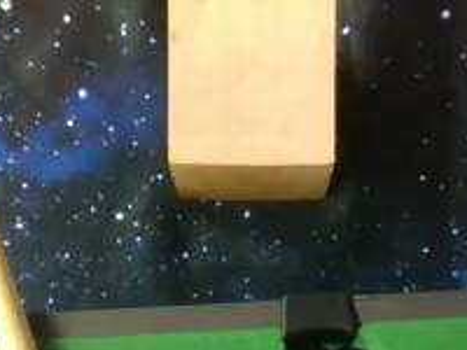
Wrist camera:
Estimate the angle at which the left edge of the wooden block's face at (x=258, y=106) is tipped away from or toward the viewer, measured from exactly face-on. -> Away by 2 degrees.
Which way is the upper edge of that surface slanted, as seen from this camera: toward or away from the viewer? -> Away.
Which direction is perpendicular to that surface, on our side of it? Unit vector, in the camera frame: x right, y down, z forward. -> (-0.05, -0.19, -0.98)
